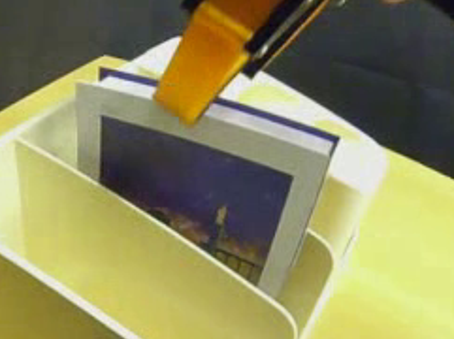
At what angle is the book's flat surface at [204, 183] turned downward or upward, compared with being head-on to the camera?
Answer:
27° downward
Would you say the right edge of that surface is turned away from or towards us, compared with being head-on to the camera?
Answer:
towards us
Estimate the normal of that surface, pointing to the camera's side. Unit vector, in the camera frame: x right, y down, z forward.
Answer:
[-0.36, 0.40, -0.84]
